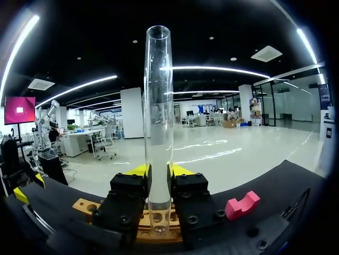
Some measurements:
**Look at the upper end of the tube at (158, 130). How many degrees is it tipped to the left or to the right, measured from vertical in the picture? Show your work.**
Ends: upper (159, 25); lower (161, 234)
Result: left by 1°

